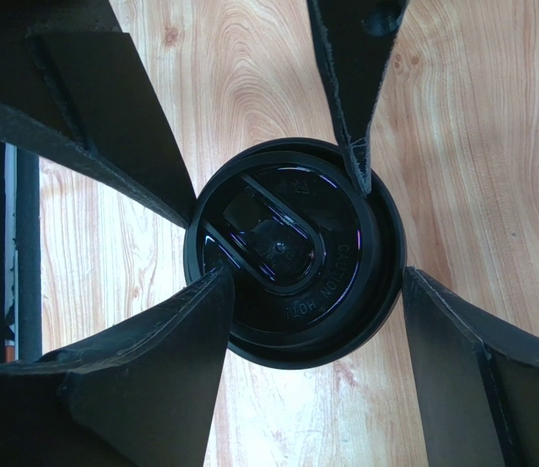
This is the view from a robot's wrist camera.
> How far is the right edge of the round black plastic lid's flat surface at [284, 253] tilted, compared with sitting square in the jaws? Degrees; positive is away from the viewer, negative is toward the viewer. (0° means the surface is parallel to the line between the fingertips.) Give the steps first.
Normal (right, down, forward): x=-0.30, y=-0.10, z=-0.95
Line between the fingertips: x=0.99, y=-0.01, z=-0.13
Result: -10
